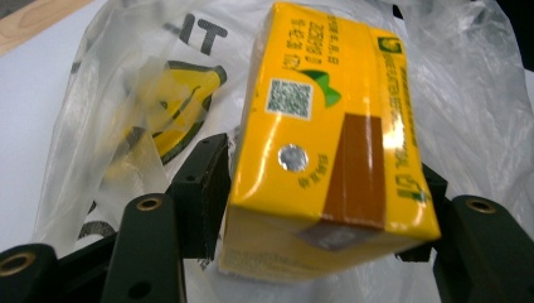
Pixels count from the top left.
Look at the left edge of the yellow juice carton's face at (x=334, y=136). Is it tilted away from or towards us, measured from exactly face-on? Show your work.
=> Normal (right, down, forward): [0.11, -0.47, -0.87]
Result: Towards us.
